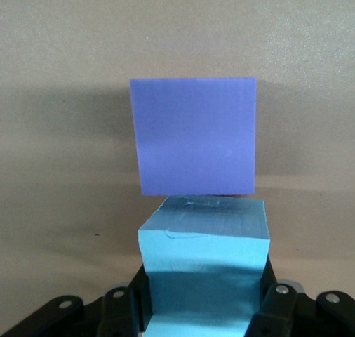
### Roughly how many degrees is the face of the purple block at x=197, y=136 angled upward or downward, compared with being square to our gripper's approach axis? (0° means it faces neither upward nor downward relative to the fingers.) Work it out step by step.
Normal (right, down, forward): (-0.15, 0.29, -0.94)
Fingers: (0.17, -0.11, 0.98)
Result: Downward by 11 degrees

